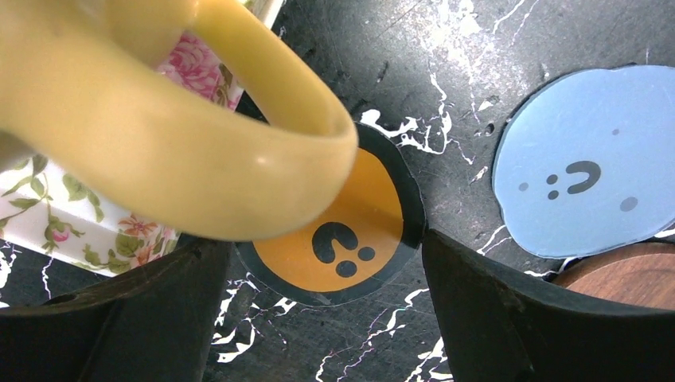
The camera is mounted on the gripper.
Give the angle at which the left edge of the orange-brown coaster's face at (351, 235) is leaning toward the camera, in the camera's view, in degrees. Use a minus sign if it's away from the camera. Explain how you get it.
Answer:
Normal (right, down, forward): (0.03, 0.46, -0.89)
Result: 5
